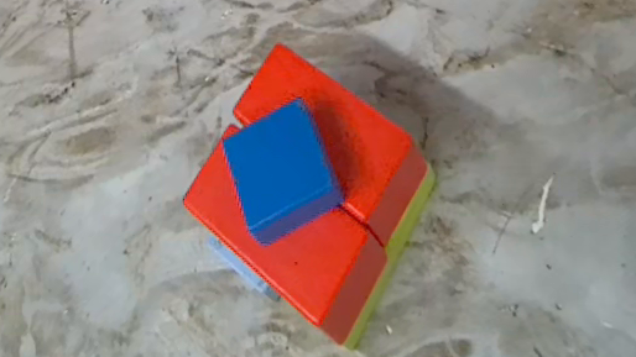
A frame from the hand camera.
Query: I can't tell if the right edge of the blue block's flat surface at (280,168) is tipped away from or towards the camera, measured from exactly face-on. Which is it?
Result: Towards the camera
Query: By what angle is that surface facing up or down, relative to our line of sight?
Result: Up by 19 deg
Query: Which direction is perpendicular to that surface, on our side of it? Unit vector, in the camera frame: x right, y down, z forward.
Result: x=-0.26, y=-0.31, z=-0.92
